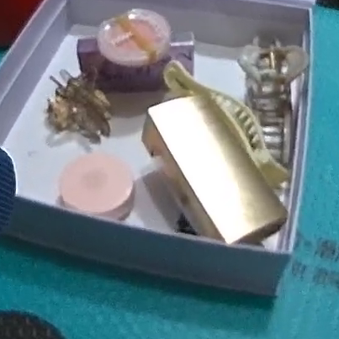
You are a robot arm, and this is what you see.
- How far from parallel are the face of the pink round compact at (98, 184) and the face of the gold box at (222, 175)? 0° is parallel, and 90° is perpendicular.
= 9°
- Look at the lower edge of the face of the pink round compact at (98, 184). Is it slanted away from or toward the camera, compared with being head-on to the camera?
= Toward the camera
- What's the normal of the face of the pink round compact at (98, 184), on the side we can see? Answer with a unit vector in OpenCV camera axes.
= x=0.00, y=-0.56, z=-0.83
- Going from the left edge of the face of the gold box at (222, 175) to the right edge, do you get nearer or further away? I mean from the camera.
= Further away
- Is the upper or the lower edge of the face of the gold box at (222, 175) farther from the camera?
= The upper edge
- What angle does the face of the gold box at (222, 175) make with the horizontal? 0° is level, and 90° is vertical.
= 10°
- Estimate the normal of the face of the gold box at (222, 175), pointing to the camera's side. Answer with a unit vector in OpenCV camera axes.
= x=0.12, y=-0.48, z=-0.87
